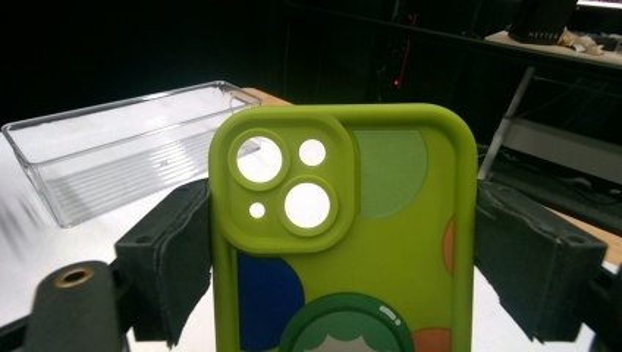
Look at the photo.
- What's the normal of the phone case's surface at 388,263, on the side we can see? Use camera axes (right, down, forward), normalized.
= [-0.01, 0.06, -1.00]
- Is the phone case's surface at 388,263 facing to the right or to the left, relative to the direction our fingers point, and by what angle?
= 1 degree left
